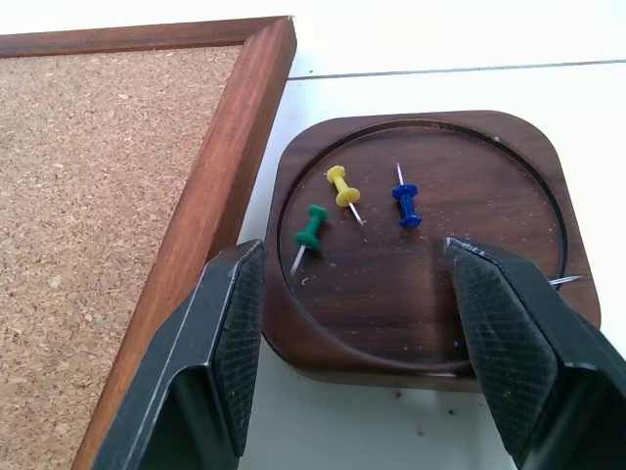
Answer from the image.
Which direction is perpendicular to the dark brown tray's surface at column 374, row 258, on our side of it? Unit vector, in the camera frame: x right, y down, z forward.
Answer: [-0.15, -0.52, -0.84]
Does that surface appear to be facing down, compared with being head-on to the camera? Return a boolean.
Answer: false
